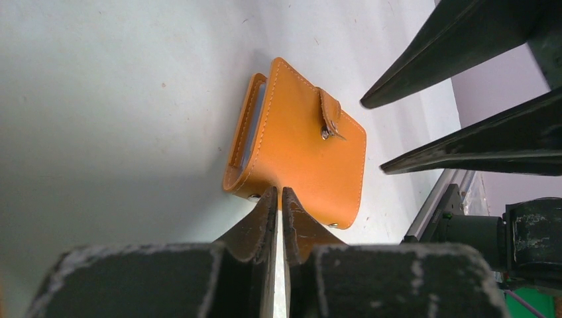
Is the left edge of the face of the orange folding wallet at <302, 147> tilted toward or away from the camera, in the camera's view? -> Toward
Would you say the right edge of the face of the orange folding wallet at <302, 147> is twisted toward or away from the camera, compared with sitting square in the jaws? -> Away
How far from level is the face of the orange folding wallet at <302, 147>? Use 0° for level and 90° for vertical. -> 3°
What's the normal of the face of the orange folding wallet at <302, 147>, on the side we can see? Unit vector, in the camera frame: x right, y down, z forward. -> [0.69, -0.06, -0.72]
